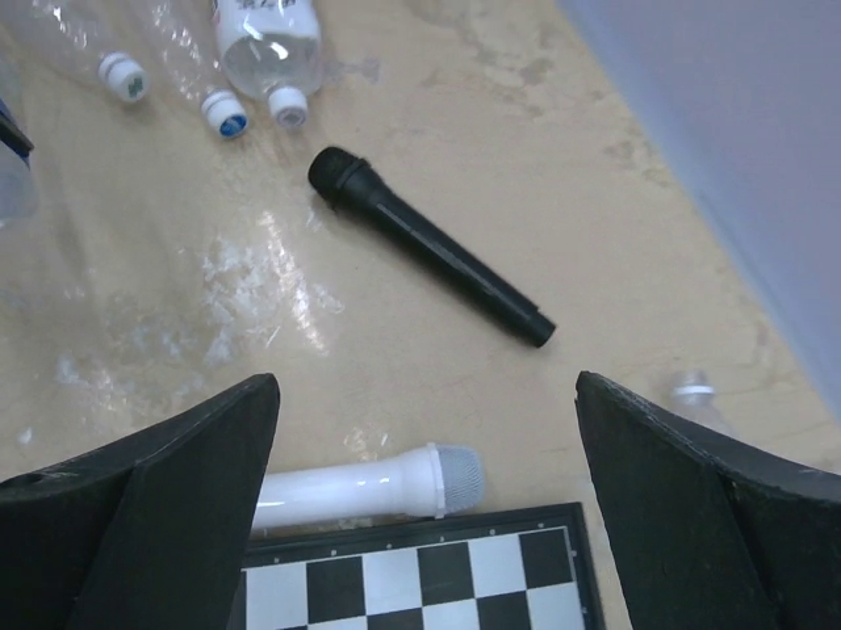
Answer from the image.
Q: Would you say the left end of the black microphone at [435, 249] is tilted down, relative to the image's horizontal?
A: nope
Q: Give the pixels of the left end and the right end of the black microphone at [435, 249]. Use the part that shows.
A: [317, 156] and [548, 339]
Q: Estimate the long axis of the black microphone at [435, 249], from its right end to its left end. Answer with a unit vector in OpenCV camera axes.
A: [-0.78, -0.62, -0.01]
